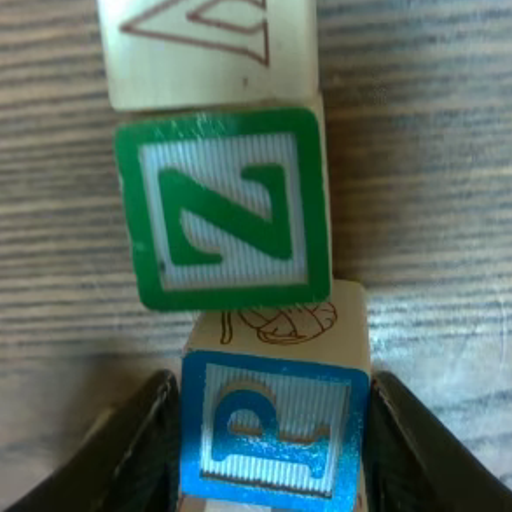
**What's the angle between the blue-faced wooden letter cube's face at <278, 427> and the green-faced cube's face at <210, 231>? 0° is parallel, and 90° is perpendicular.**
12°

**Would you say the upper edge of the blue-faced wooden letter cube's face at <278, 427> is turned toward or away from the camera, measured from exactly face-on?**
toward

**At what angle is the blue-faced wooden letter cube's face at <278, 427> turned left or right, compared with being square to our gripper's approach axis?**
left by 4°

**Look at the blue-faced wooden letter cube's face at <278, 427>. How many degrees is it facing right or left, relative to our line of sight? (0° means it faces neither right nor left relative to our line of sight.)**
left by 4°

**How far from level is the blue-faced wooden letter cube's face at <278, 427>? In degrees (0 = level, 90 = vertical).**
11°

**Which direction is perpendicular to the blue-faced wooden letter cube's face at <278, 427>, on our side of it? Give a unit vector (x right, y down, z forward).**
[-0.10, 0.19, -0.98]

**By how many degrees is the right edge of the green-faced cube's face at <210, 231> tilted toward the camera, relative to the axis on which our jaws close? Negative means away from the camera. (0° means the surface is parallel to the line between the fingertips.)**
4

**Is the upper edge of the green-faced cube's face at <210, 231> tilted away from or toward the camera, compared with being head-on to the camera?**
toward

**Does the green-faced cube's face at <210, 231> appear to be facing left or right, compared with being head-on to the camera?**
left

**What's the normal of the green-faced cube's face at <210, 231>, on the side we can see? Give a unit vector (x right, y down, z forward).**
[-0.10, 0.38, -0.92]

